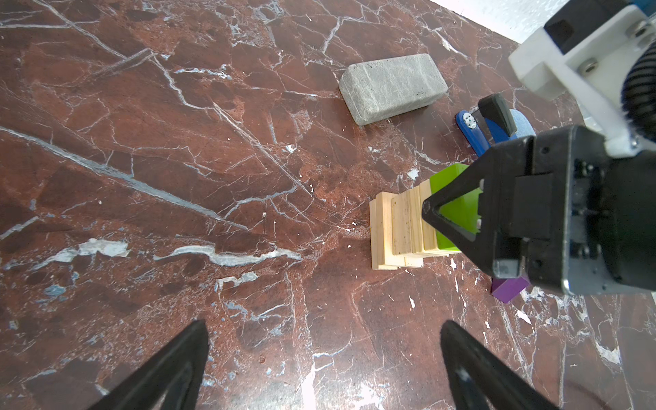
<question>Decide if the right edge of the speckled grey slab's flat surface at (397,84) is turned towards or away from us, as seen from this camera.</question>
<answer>away</answer>
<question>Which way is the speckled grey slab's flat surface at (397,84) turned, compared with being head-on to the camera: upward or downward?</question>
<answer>up</answer>
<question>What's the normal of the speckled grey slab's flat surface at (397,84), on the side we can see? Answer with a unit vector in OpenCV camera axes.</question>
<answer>x=0.36, y=-0.26, z=-0.90</answer>
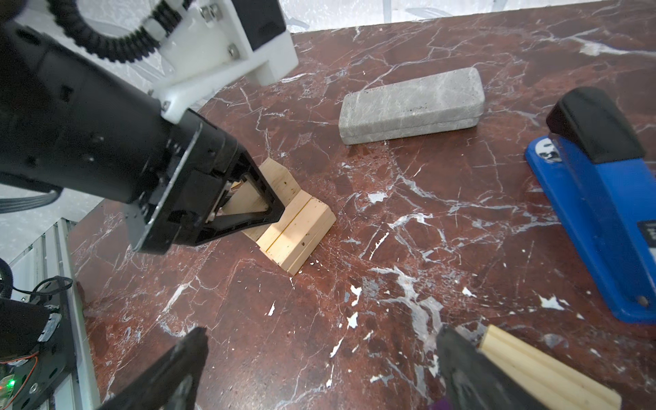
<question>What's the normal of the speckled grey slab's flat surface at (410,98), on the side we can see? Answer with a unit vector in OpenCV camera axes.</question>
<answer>x=-0.32, y=-0.54, z=-0.78</answer>
